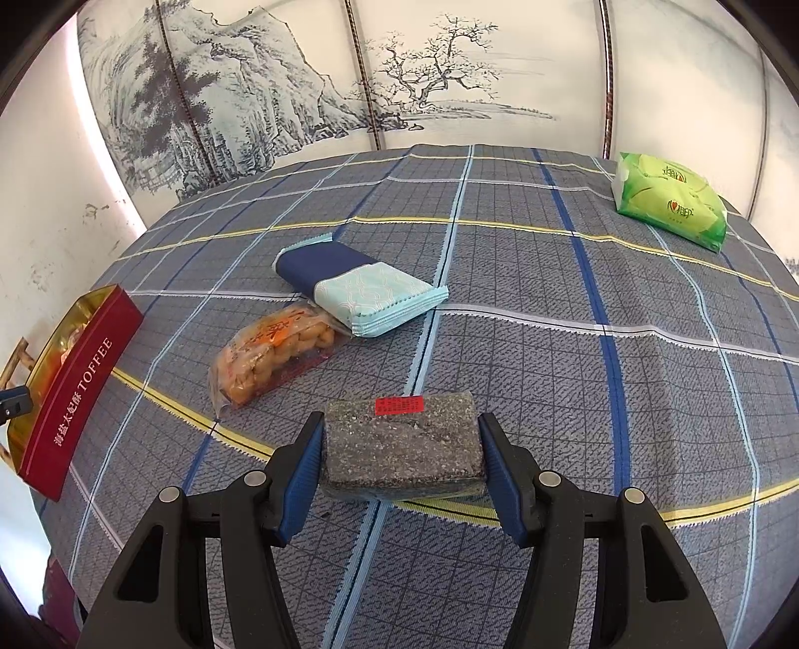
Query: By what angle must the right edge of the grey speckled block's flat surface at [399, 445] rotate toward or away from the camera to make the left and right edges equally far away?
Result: Turn it away from the camera by 3°.
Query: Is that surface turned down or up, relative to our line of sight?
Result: Up.
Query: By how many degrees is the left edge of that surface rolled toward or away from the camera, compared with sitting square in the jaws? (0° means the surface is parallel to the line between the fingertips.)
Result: Away by 3°.
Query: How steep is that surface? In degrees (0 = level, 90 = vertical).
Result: 6°.
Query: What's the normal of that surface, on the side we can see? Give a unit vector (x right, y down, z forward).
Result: x=-0.05, y=-0.67, z=-0.74
